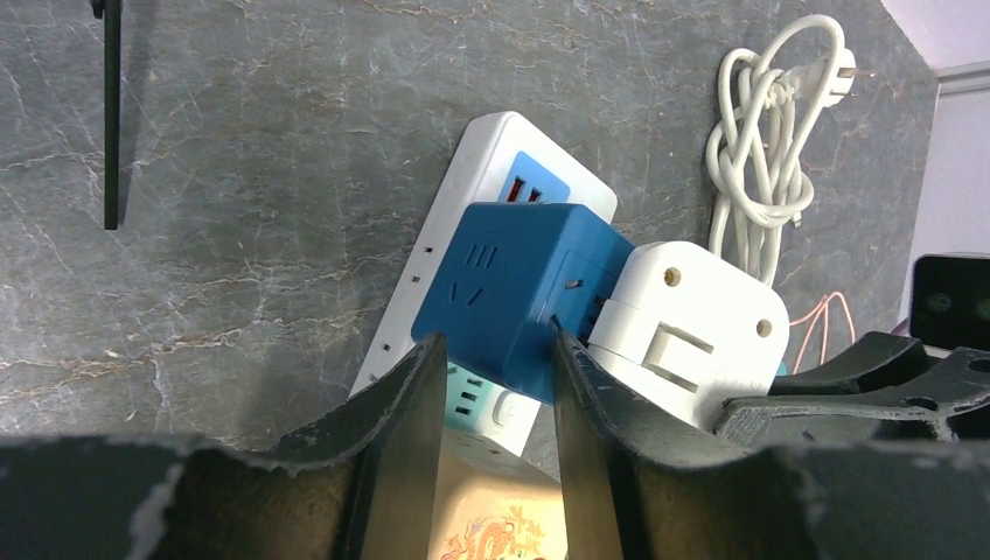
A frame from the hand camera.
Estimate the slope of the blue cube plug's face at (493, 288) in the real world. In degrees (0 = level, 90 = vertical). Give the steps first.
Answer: Normal (right, down, forward): [-0.67, -0.43, -0.61]
Up: [0.58, 0.12, -0.80]
Result: 87 degrees
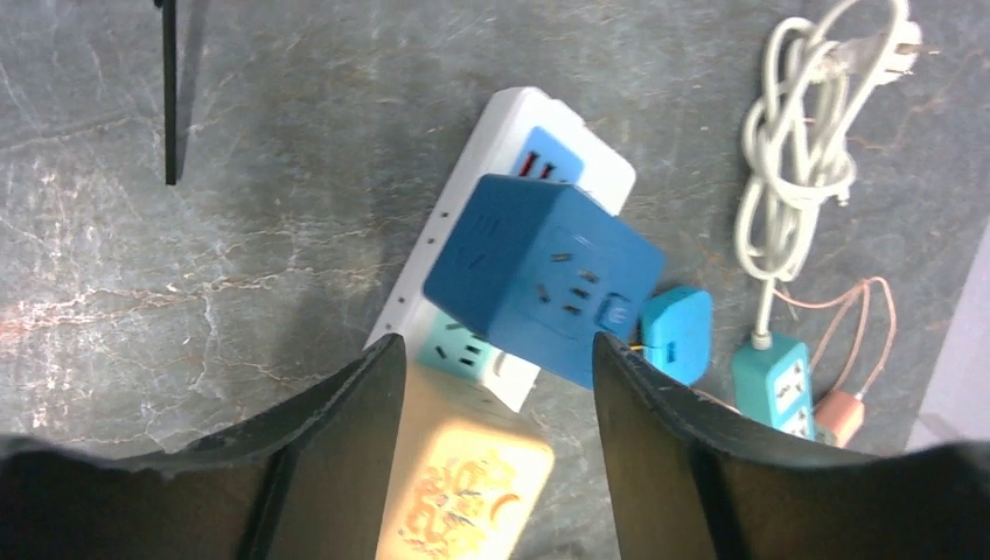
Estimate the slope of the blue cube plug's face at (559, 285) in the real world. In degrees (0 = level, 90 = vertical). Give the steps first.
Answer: Normal (right, down, forward): [0.46, 0.21, -0.86]
Up: [0.48, 0.24, -0.84]
Result: 2 degrees
